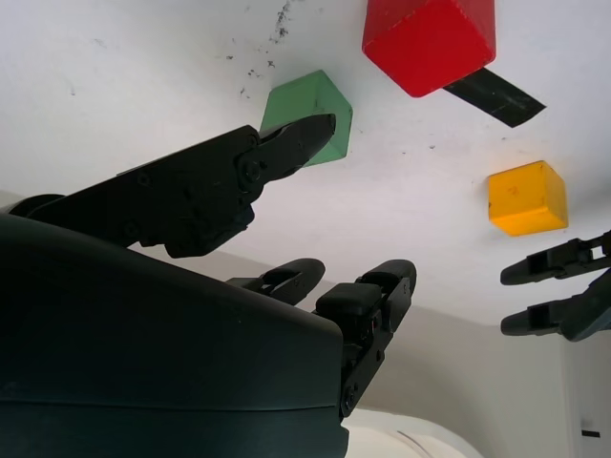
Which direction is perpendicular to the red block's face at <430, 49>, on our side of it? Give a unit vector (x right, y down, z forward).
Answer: [-0.19, 0.93, -0.33]
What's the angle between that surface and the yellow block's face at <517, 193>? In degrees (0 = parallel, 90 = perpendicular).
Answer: 88 deg
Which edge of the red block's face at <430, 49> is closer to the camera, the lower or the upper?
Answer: upper
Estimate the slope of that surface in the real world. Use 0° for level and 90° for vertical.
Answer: 3 deg
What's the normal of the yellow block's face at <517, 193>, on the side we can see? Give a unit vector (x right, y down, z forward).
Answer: [-0.83, -0.30, -0.46]
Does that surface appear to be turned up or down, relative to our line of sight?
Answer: up
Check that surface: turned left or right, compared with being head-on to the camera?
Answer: left
